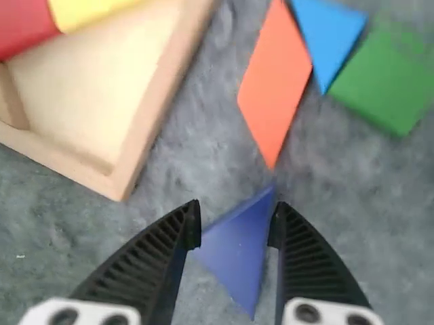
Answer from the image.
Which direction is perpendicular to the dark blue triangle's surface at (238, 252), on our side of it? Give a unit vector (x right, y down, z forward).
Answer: (-0.17, 0.09, -0.98)
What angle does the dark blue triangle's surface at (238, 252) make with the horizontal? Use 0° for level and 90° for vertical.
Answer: 2°
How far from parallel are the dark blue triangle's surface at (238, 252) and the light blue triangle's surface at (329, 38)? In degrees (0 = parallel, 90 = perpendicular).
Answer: 3°
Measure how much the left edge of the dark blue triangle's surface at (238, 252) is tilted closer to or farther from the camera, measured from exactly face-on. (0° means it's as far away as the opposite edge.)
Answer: farther by 6°
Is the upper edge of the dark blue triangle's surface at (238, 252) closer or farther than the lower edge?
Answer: closer
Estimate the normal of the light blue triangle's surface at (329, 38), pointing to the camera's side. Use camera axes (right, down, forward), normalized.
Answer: (-0.22, 0.11, -0.97)
